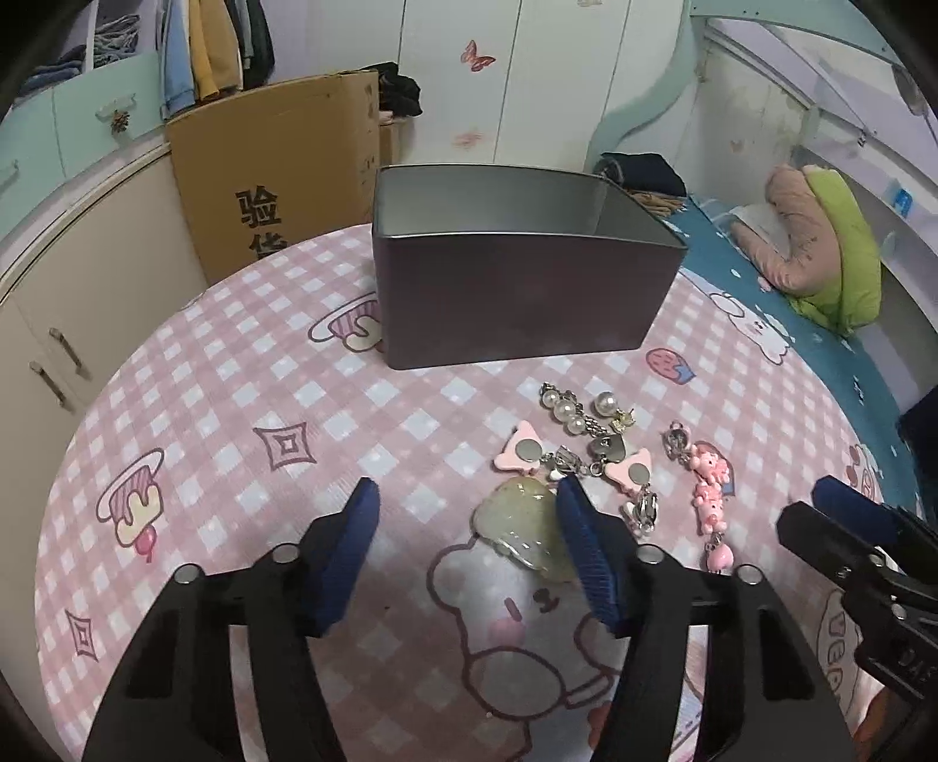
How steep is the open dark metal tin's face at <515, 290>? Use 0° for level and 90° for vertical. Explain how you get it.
Normal (right, down, forward): (0.19, 0.76, -0.62)
Up: (0.08, -0.64, -0.77)
Result: 90 degrees
